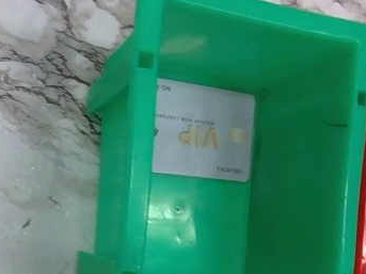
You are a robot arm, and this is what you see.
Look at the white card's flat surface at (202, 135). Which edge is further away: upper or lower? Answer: Upper.
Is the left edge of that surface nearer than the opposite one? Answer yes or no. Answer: Yes.
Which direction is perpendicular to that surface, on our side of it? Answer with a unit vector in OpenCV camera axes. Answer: [0.41, -0.17, -0.89]
